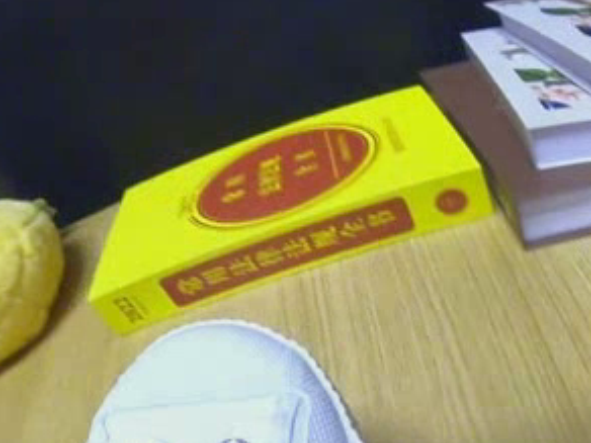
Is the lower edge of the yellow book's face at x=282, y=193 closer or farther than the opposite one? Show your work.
Normal (right, down, forward): (-0.40, -0.78, -0.48)
Result: closer

